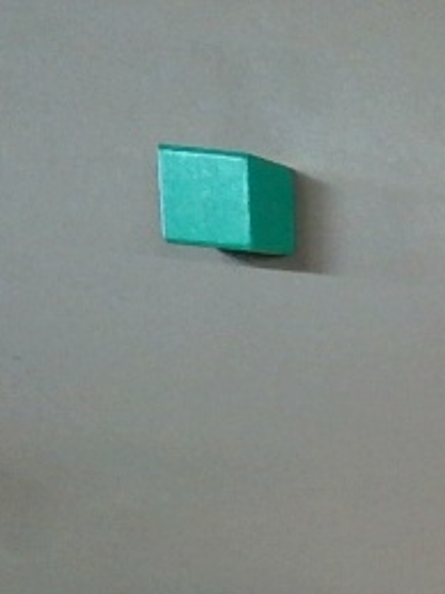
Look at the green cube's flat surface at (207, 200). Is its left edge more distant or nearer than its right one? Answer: More distant
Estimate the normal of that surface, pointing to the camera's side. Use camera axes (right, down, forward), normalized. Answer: (-0.48, -0.02, -0.88)
